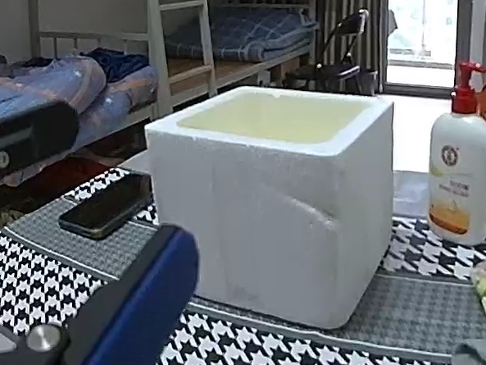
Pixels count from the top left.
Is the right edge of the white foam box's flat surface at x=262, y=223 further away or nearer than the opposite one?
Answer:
nearer
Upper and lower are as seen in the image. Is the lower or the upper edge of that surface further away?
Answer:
the lower edge
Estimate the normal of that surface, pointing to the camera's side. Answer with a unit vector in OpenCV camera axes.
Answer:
x=-0.49, y=0.37, z=-0.79
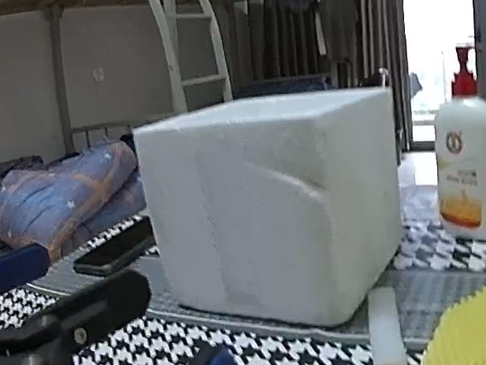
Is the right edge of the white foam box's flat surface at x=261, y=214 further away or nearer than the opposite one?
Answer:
nearer
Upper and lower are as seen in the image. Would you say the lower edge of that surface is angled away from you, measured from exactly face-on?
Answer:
yes
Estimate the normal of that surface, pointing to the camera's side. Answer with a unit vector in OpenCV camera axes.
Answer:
x=-0.53, y=0.29, z=-0.80
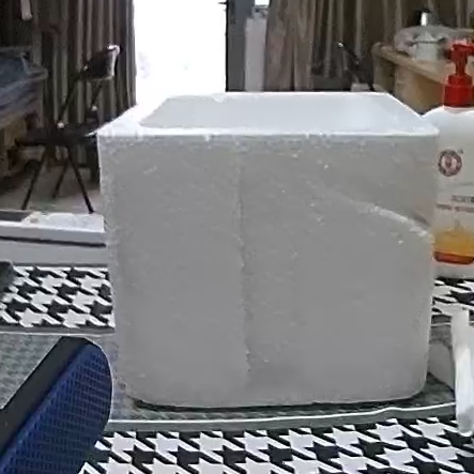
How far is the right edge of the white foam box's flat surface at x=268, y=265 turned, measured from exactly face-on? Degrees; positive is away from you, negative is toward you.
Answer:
0
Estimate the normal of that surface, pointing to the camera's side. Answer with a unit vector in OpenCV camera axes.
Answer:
x=-0.04, y=0.34, z=-0.94
